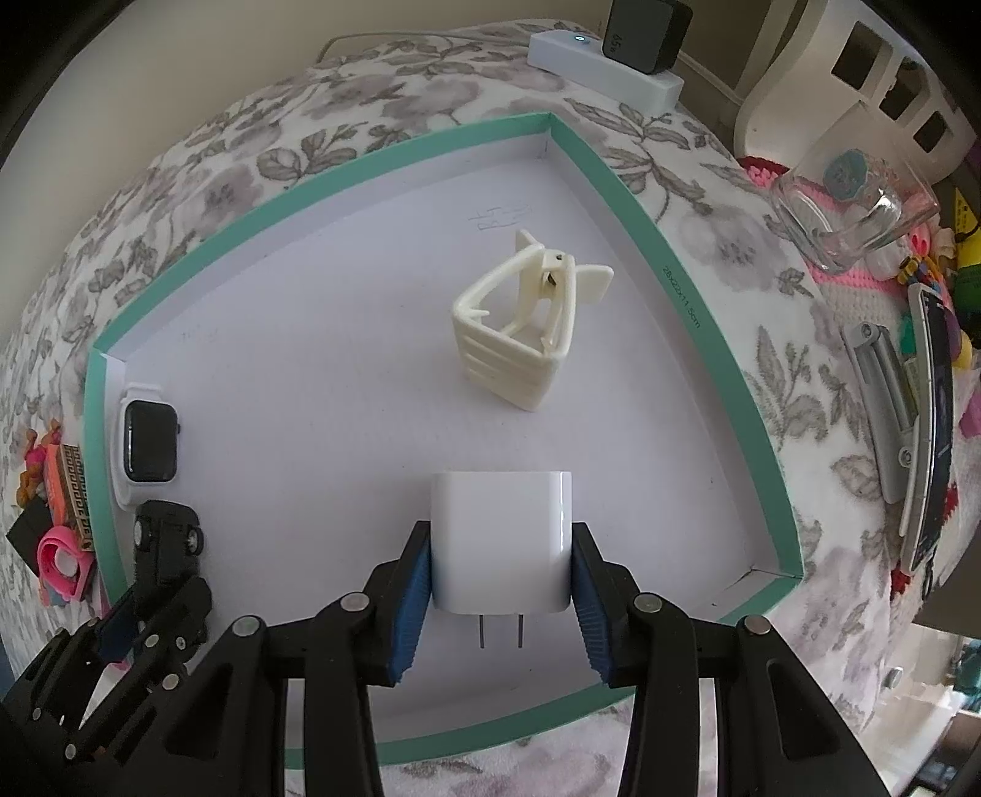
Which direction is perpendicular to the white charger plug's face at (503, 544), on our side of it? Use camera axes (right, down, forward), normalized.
[-0.04, -0.26, -0.96]

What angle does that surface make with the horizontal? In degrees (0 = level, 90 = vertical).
1°

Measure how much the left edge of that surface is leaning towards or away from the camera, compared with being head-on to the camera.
0°

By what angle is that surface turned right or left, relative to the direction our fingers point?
1° left

